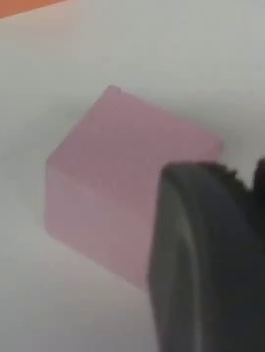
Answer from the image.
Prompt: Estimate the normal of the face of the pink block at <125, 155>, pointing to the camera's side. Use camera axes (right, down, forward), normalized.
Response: x=0.06, y=-0.62, z=-0.78

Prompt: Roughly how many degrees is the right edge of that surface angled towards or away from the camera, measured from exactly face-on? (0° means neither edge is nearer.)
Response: 4 deg away

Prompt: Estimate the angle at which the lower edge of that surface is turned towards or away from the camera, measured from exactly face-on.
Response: 40 deg towards

